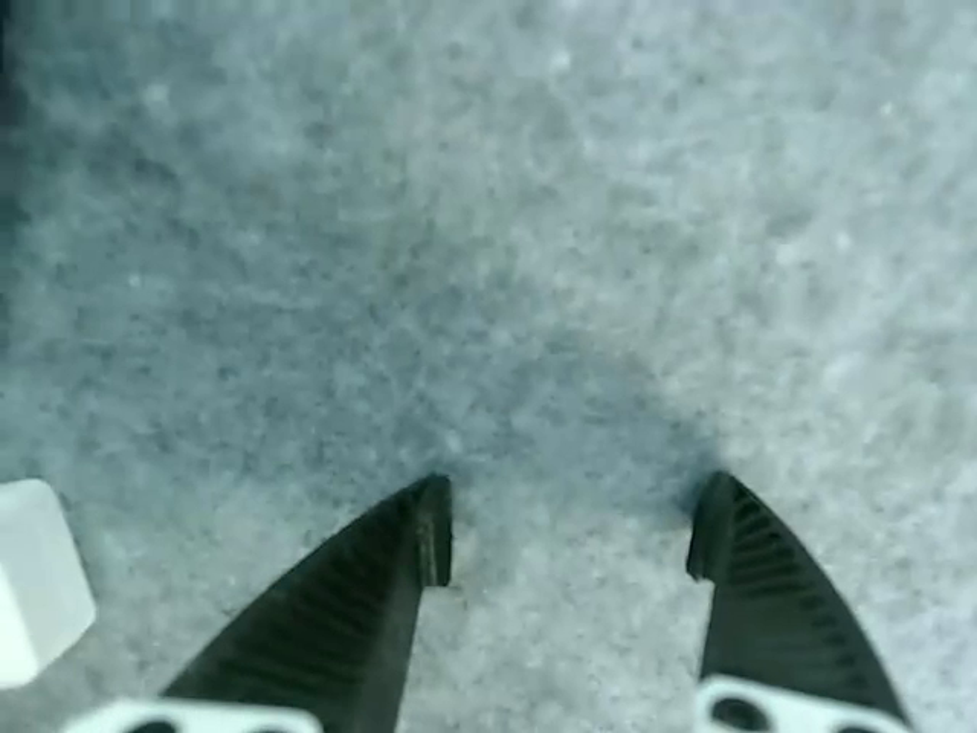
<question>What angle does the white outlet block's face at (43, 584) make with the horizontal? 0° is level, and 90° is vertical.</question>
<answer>87°</answer>
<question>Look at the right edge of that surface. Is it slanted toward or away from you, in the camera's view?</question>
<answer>away from me</answer>
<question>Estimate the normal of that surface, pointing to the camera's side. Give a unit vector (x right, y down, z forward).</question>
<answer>[0.99, -0.15, -0.05]</answer>
